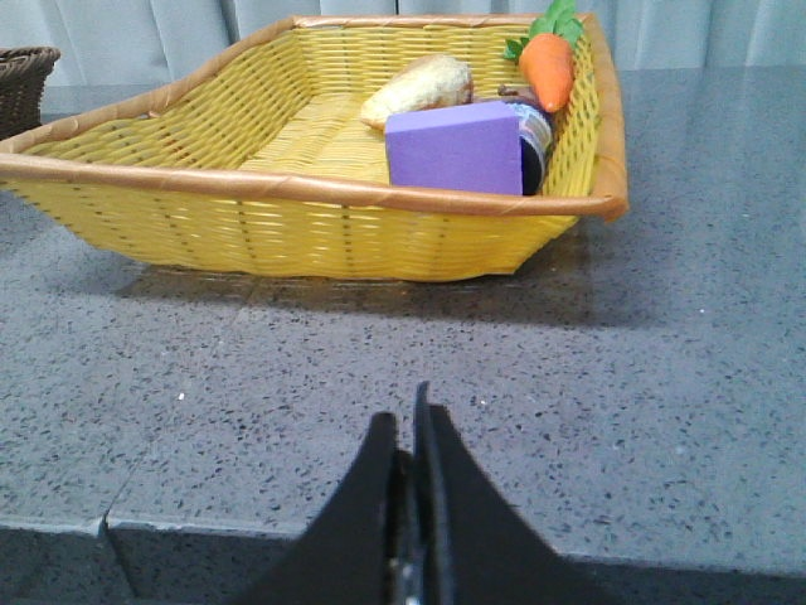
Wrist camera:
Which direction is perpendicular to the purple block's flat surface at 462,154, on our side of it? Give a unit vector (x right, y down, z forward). (-0.03, 0.31, -0.95)
